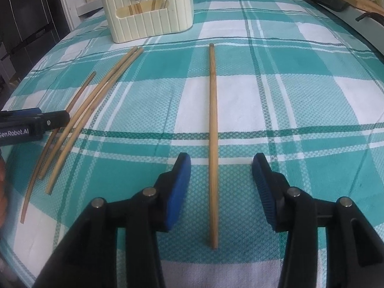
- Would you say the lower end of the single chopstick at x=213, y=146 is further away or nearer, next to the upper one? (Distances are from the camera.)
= nearer
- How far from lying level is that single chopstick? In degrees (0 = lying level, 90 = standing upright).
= 0°
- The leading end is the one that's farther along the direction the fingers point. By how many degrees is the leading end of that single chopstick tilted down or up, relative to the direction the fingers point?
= 32° up
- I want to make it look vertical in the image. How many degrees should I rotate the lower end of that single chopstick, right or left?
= 0°
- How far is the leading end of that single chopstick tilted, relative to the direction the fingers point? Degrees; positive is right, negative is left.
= -2
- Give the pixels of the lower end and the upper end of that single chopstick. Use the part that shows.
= x=214, y=249 and x=213, y=43
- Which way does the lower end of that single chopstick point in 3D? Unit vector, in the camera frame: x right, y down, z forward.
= x=-0.07, y=0.85, z=-0.52
